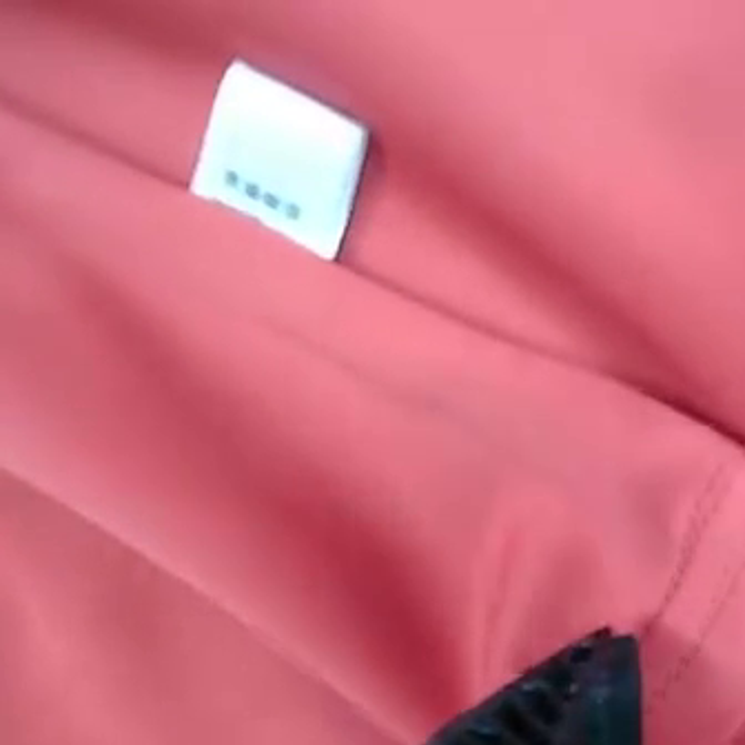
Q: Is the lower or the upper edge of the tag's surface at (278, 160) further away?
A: lower
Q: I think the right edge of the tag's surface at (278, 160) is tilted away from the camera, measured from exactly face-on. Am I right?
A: no
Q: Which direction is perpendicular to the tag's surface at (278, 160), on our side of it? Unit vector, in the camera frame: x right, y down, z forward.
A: [-0.33, 0.30, -0.90]
